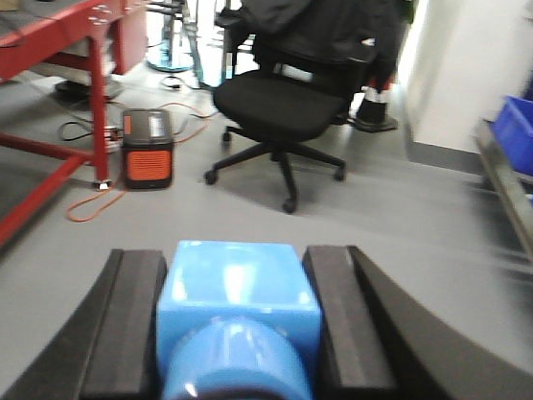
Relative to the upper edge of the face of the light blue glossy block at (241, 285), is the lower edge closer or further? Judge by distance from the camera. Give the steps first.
Normal (right, down, forward): (0.10, -0.87, -0.48)
Result: Closer.
